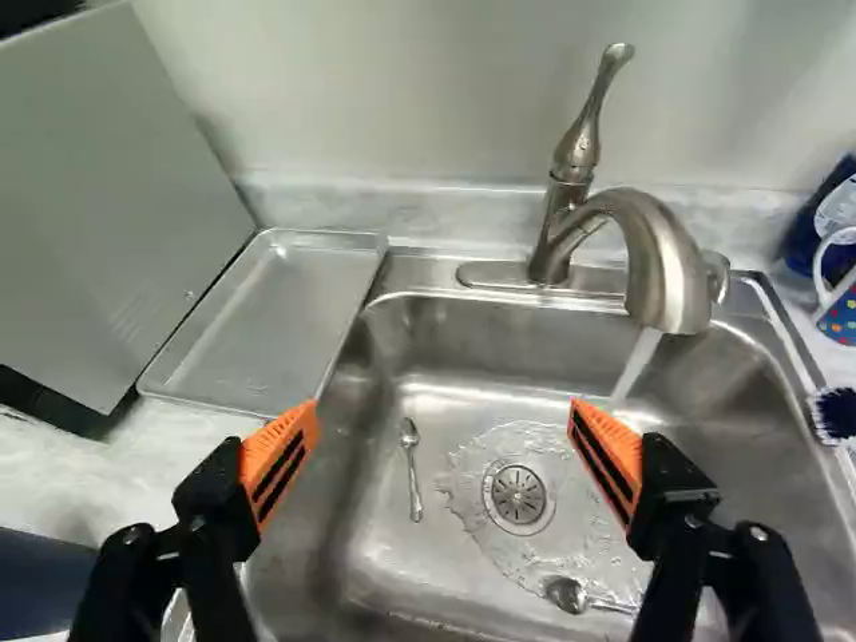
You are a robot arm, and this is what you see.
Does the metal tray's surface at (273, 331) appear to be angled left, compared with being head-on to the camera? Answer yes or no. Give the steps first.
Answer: Normal (right, down, forward): [-0.08, -0.63, -0.78]
Result: Yes.
